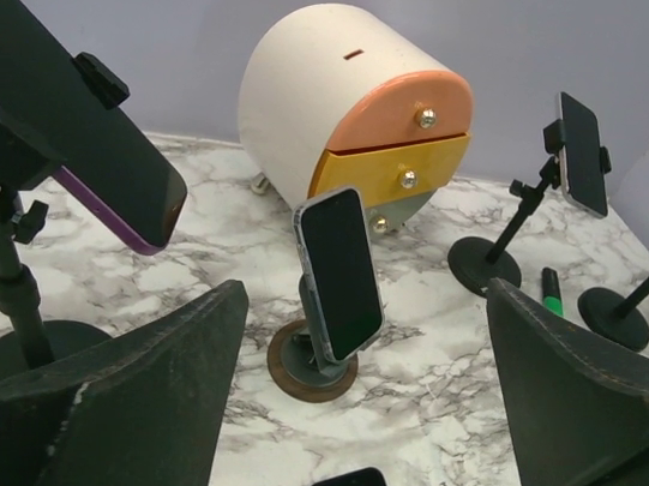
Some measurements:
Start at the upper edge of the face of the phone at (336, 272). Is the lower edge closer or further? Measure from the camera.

Further.

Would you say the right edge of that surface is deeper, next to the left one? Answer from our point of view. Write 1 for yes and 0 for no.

1

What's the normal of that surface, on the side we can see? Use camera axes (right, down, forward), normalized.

(0.68, 0.11, -0.72)

